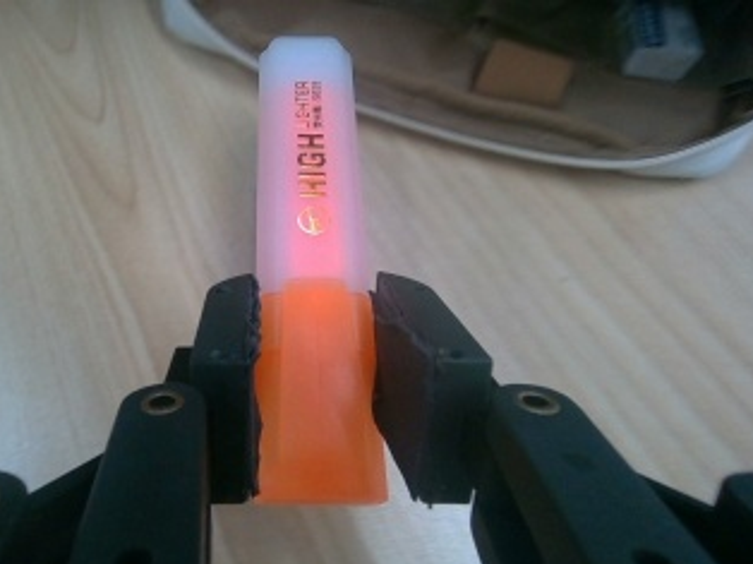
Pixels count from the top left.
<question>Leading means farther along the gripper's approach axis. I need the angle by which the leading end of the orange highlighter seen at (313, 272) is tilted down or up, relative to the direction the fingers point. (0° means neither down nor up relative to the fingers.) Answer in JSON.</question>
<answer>{"direction": "up", "degrees": 43}</answer>
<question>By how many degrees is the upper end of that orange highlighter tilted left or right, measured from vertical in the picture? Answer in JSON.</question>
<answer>{"direction": "left", "degrees": 2}</answer>
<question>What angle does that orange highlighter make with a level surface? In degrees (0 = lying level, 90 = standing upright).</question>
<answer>2°</answer>
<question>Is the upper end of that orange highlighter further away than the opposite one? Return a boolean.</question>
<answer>true</answer>
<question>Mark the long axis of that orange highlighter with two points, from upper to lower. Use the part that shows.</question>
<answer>(304, 37) and (322, 503)</answer>
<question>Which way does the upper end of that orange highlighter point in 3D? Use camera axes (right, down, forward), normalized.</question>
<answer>[-0.09, -0.87, 0.48]</answer>
